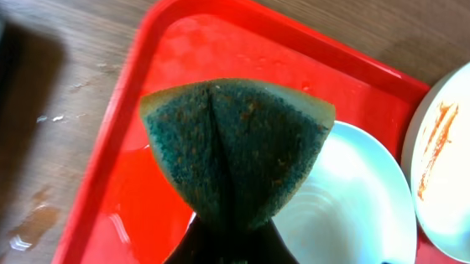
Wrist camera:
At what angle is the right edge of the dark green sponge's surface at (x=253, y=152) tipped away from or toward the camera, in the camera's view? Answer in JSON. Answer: {"direction": "toward", "degrees": 5}
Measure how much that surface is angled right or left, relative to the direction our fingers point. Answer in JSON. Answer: {"direction": "left", "degrees": 11}
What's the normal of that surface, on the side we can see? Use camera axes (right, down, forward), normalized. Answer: (-0.15, -0.08, -0.99)
